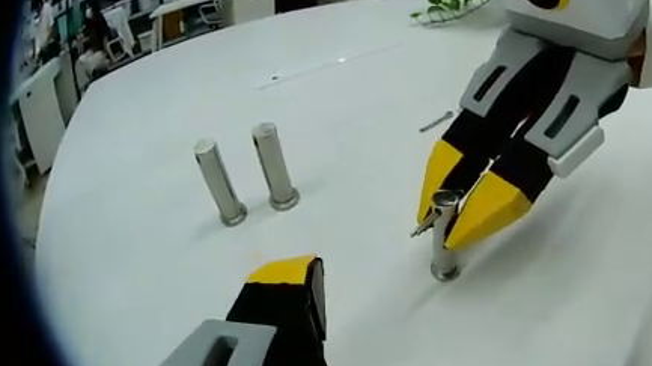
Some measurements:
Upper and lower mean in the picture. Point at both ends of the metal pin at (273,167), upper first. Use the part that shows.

(262,123) and (288,209)

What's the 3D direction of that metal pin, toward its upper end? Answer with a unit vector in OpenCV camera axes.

(-0.18, -0.77, -0.61)

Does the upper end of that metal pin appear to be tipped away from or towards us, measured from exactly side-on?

Towards us.

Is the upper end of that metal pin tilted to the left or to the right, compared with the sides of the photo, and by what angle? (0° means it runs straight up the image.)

17° to the left.

